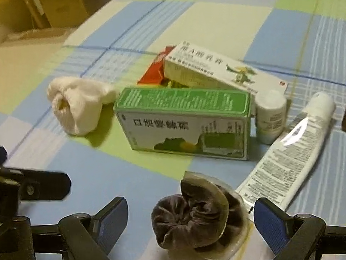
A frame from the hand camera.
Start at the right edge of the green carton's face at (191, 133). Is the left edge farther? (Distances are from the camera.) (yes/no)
yes
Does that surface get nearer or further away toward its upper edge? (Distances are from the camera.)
nearer
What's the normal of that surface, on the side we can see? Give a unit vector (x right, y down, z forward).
(-0.27, 0.72, -0.64)
